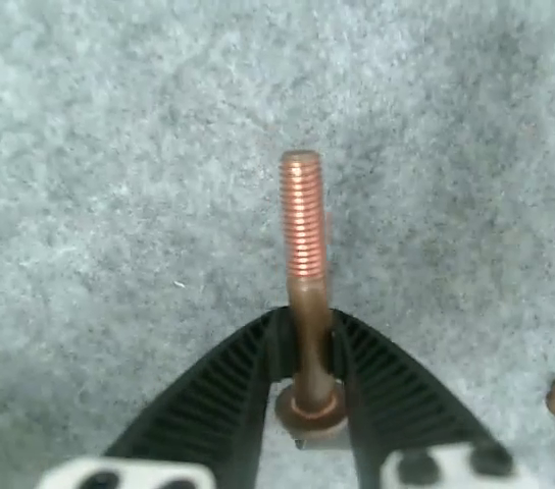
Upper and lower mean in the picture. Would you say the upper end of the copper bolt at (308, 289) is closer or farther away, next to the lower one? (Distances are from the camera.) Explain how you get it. Ends: upper (301, 150); lower (316, 436)
Axis, lower to upper (right, down, forward): [-0.07, -0.97, -0.23]
Result: Closer.
